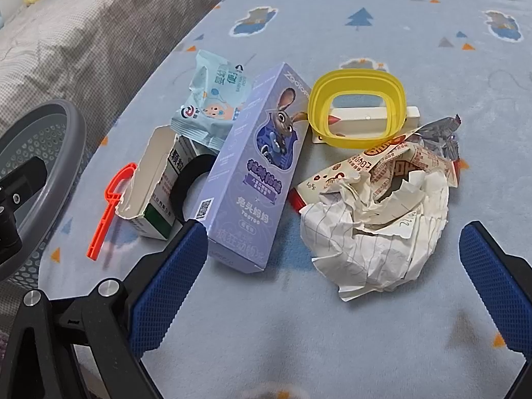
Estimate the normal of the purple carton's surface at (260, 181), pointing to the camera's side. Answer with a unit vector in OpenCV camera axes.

[0.63, -0.17, -0.75]

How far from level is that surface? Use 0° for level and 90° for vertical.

56 degrees

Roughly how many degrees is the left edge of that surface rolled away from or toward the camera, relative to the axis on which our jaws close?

51 degrees toward

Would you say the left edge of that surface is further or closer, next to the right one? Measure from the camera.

Closer

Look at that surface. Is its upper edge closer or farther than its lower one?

Farther

